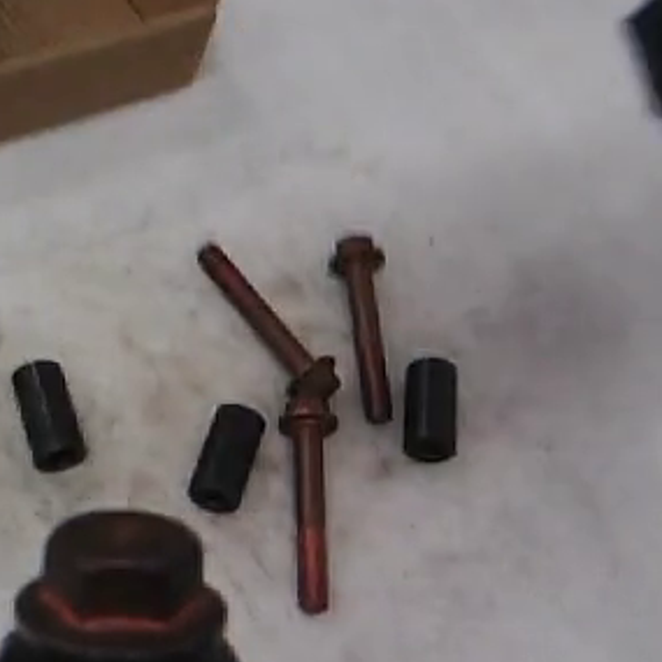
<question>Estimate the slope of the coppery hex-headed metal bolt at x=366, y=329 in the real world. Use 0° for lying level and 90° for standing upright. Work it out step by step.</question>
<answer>Ends: upper x=352, y=236; lower x=380, y=423
Axis, lower to upper (right, down, forward): [-0.11, -0.85, 0.52]
Up: [0.33, -0.60, -0.73]
Result: 5 deg</answer>
